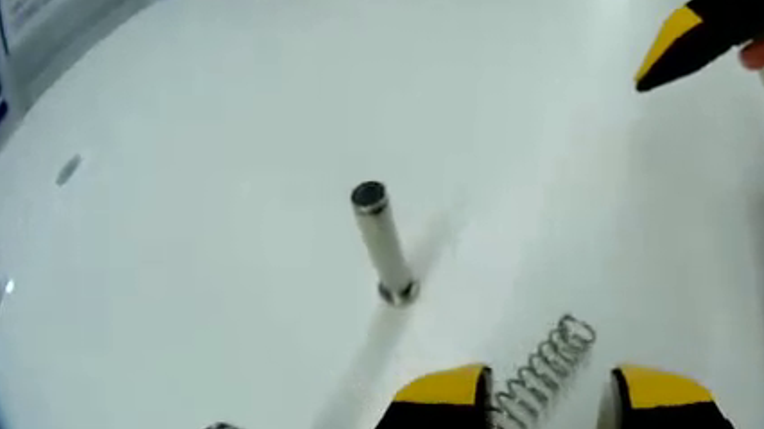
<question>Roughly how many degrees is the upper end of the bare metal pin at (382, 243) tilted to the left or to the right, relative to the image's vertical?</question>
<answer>19 deg to the left</answer>
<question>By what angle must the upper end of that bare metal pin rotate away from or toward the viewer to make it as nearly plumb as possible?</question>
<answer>0 deg</answer>
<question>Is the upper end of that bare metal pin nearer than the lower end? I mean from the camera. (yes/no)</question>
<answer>yes</answer>
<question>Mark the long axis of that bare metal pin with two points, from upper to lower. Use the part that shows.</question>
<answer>(363, 182) and (405, 303)</answer>
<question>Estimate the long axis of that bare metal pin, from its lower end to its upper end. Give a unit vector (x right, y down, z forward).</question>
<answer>(-0.19, -0.63, -0.76)</answer>
